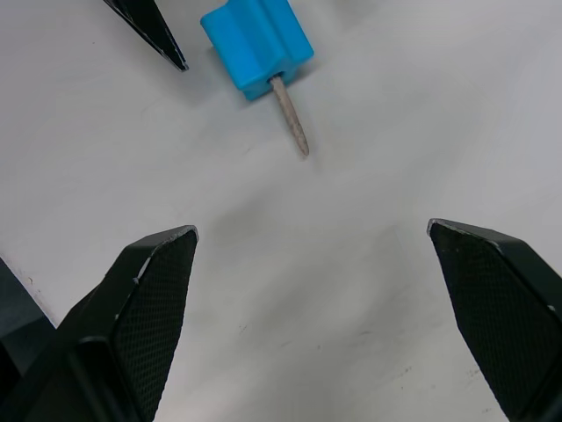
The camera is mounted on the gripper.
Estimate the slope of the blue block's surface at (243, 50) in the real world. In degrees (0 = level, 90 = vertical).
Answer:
10°.
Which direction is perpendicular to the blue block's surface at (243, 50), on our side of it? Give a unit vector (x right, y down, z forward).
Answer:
(0.04, 0.05, -1.00)
